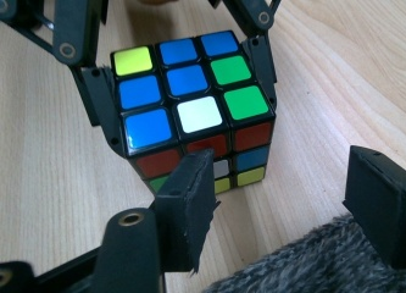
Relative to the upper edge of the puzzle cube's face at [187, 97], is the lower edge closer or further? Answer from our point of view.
Closer.
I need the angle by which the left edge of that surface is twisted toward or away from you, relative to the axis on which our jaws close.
Toward me by 4 degrees.
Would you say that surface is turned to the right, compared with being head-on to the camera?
No.
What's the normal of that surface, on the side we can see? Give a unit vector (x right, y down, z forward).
(-0.11, -0.49, -0.87)
